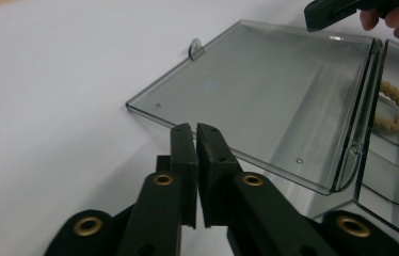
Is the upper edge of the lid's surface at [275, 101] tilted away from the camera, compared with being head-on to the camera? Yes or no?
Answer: yes
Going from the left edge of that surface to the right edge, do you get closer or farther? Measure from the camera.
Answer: farther
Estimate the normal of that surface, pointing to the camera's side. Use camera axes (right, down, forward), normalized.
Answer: x=0.24, y=-0.61, z=-0.76
